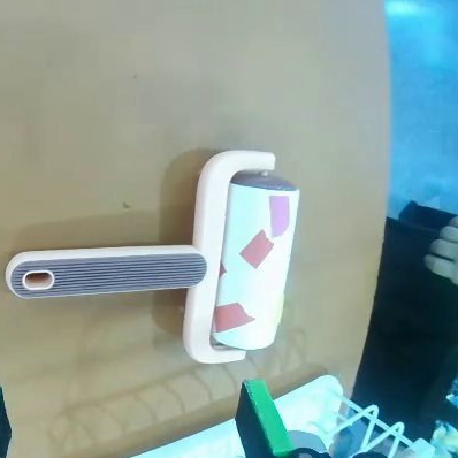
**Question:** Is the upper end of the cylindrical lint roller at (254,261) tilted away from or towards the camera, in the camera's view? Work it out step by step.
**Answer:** Ends: upper (265,174); lower (240,348)
Axis, lower to upper (right, down, forward): [0.11, -0.97, -0.19]
Result: Towards.

